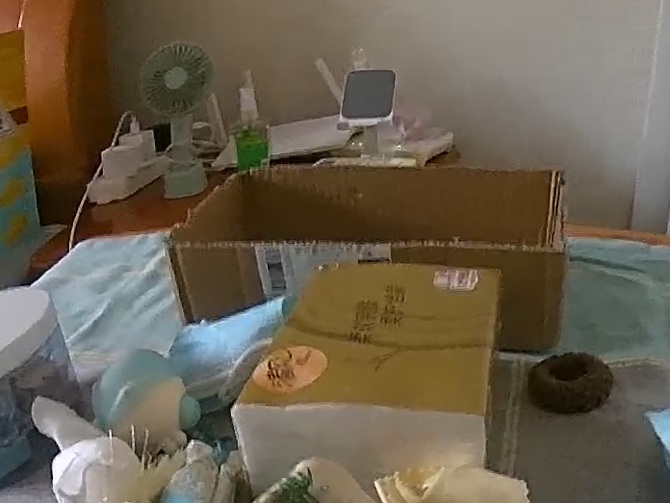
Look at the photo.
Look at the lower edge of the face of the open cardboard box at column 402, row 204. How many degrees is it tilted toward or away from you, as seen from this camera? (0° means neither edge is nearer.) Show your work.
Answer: Normal (right, down, forward): [-0.24, 0.27, -0.93]
Result: away from me by 12 deg
